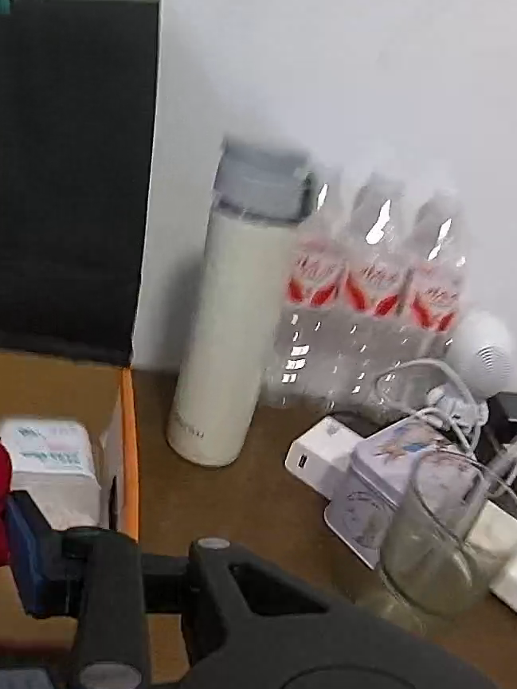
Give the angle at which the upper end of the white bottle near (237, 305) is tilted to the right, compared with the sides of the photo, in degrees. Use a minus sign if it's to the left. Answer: 10
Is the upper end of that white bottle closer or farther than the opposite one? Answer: closer
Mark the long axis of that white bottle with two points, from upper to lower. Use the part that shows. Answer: (259, 142) and (201, 466)
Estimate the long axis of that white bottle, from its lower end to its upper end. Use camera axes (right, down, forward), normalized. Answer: (0.21, -0.89, -0.40)
